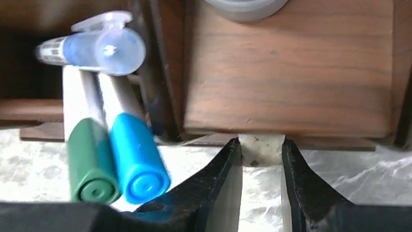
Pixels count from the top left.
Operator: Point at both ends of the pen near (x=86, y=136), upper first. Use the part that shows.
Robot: (x=76, y=65) and (x=96, y=206)
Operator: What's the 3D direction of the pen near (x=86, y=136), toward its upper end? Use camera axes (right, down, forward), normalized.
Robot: [-0.33, -0.57, 0.75]
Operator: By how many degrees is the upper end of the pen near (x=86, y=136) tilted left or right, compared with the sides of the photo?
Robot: 8 degrees left
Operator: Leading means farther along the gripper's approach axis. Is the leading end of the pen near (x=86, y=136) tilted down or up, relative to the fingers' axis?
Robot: Down
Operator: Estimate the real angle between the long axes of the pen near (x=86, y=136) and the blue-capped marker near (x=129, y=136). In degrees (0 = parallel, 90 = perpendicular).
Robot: 2 degrees
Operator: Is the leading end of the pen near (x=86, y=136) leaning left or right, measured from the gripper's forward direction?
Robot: Left
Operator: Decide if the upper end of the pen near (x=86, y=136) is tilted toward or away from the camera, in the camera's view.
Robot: Away from the camera
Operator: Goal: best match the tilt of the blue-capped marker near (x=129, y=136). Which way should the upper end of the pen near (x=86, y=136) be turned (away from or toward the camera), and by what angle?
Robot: Turn it 1 degree toward the camera
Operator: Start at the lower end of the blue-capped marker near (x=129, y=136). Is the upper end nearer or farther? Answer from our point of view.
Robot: Farther
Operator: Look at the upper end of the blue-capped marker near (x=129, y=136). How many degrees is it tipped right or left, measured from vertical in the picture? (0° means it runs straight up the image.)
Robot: 18 degrees left
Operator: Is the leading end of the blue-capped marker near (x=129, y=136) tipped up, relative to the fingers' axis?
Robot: No
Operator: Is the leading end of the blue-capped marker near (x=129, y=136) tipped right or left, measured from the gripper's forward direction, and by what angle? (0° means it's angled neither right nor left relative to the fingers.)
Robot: 30 degrees left
